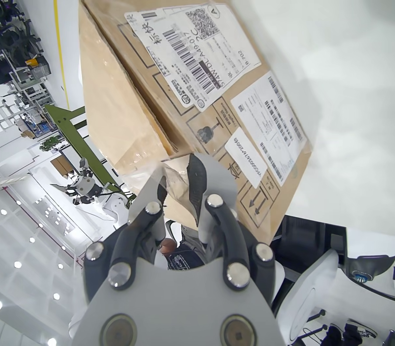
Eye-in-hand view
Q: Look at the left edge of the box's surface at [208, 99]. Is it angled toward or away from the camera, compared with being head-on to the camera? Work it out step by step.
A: Normal (right, down, forward): x=0.52, y=-0.06, z=-0.85
Result: Toward the camera.
